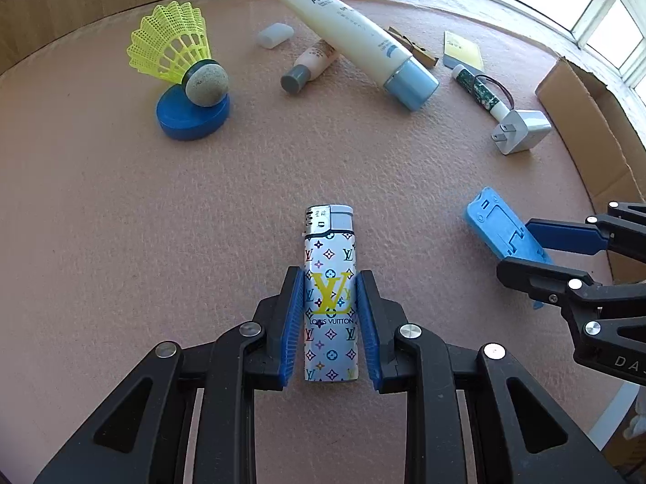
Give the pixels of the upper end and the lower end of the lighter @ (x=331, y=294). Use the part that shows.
(x=328, y=204) and (x=333, y=382)
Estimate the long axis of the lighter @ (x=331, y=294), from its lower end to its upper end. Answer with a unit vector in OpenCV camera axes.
[-0.02, -0.96, 0.27]
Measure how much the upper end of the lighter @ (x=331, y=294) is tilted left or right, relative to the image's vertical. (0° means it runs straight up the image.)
2° left
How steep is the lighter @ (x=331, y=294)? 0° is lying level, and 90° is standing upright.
2°
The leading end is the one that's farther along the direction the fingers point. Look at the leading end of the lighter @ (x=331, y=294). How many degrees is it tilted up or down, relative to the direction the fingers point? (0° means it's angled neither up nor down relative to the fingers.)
51° up
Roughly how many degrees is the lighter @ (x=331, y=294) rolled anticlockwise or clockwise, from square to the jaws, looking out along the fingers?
2° anticlockwise
